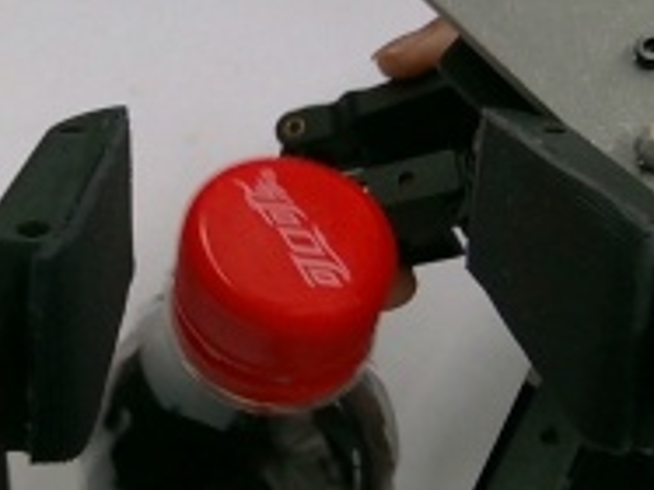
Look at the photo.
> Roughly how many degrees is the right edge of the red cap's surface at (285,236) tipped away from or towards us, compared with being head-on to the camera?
8 deg away
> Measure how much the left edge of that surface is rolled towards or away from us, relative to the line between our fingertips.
4 deg towards
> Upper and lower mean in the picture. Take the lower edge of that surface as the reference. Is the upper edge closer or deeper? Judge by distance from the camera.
deeper
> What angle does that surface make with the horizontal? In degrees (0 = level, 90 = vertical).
6 deg
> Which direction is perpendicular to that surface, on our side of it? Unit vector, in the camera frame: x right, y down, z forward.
x=0.15, y=-0.55, z=-0.82
